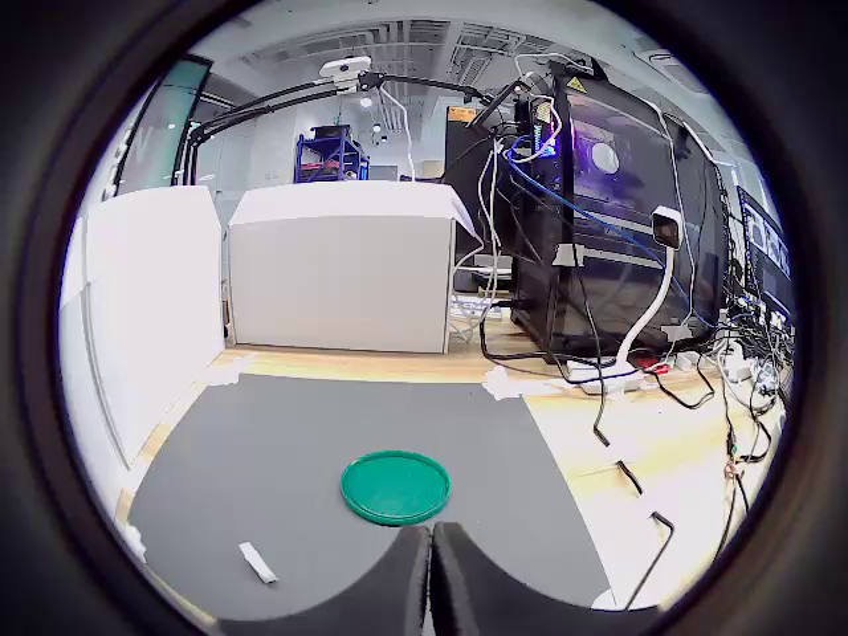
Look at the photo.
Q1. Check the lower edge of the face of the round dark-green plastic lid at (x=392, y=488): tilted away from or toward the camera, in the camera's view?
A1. toward

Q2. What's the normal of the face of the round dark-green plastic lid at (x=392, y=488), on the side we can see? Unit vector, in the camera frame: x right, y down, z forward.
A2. (0.03, -0.95, -0.30)

